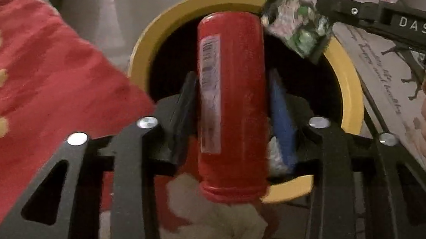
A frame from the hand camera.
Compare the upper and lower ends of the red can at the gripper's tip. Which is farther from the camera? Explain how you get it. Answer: Ends: upper (232,11); lower (233,203)
Axis, lower to upper (right, down, forward): x=0.02, y=-0.99, z=0.16
Result: upper
